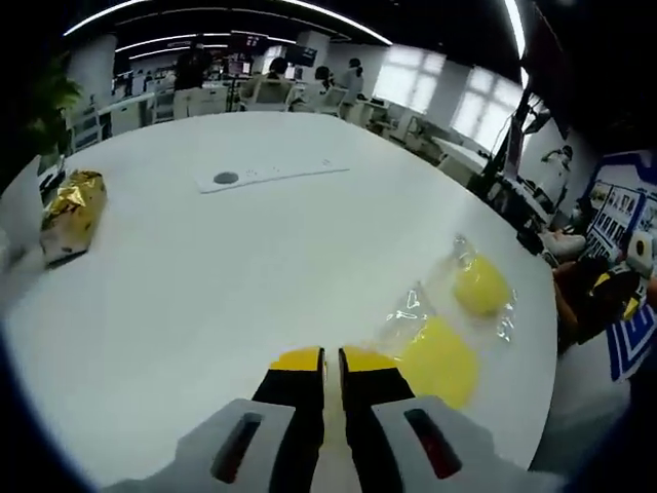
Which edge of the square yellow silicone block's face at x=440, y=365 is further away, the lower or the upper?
Upper.

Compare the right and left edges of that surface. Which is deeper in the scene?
Right.

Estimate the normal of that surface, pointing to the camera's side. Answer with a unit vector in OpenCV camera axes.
(0.23, -0.72, -0.66)

